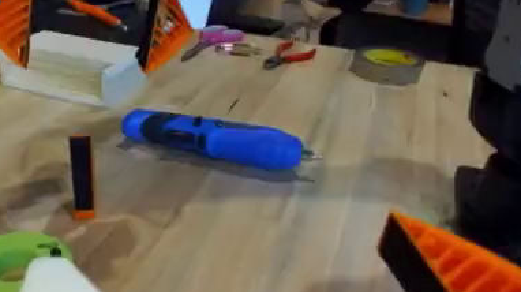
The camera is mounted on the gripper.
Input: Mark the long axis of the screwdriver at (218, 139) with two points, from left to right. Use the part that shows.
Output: (122, 120) and (318, 159)
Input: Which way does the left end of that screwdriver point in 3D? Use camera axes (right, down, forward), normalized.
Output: [-0.96, -0.20, 0.18]
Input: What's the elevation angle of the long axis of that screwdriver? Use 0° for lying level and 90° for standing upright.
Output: 2 degrees
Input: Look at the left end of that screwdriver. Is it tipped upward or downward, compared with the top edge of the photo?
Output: up
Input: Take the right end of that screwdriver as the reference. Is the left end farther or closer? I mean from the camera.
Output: farther
